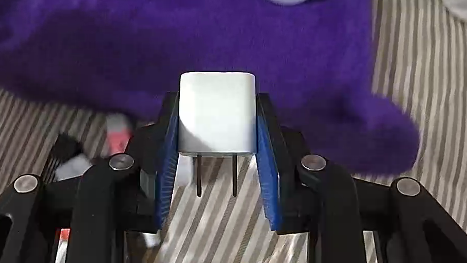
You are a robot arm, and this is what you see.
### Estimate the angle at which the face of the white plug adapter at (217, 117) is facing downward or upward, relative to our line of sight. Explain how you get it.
Normal (right, down, forward): x=0.03, y=0.06, z=-1.00
Result: Down by 1°.

